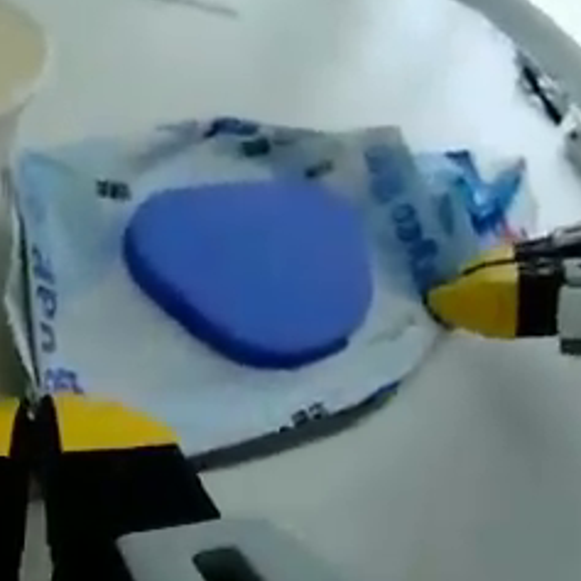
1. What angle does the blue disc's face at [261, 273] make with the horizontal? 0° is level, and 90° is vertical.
1 degree.
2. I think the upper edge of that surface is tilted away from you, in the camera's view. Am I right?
Yep.
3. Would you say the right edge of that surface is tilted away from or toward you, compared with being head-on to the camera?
Away.
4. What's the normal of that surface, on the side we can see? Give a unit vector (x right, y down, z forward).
(0.54, -0.55, -0.64)
